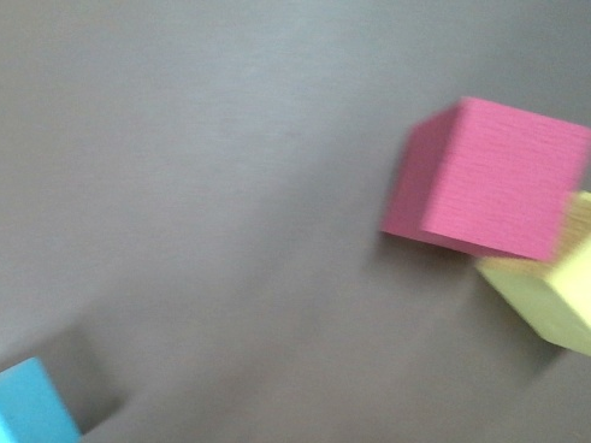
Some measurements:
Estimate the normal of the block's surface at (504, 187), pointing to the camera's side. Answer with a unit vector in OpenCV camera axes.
x=0.15, y=-0.01, z=-0.99
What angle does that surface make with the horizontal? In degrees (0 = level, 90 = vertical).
1°
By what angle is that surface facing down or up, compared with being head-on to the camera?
4° up
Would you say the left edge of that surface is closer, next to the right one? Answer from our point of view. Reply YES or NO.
YES
